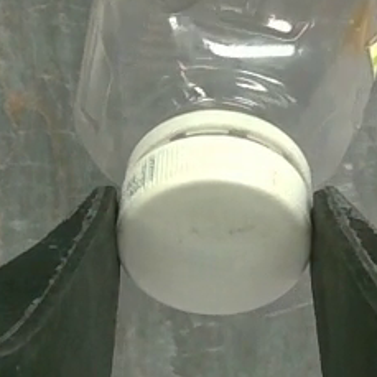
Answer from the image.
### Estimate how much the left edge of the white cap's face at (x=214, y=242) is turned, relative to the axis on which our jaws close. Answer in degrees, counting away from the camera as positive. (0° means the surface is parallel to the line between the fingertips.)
-2

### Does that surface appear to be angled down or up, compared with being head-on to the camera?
down

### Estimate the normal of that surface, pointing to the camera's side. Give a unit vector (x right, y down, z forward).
x=-0.01, y=0.61, z=-0.79

